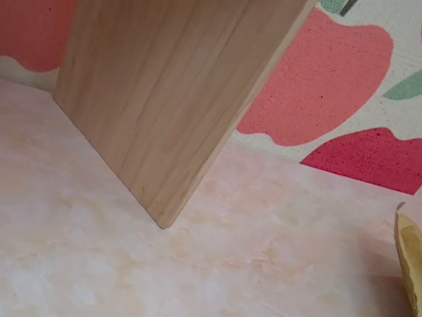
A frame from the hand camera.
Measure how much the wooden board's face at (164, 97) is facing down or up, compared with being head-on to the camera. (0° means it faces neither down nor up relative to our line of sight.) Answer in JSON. {"direction": "down", "degrees": 5}
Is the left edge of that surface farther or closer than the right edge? farther
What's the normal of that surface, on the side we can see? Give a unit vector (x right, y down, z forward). (-0.58, 0.12, -0.81)
